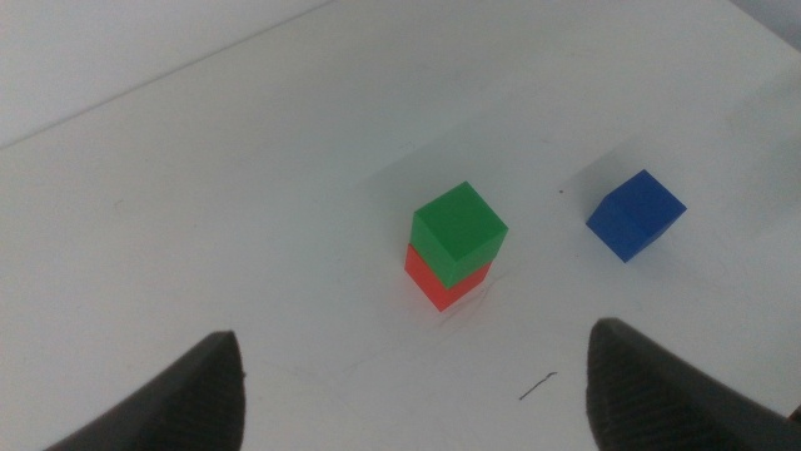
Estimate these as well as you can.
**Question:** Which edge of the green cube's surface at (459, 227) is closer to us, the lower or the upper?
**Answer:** the lower edge

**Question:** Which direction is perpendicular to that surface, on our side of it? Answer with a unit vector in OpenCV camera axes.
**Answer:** [0.02, -0.47, -0.88]

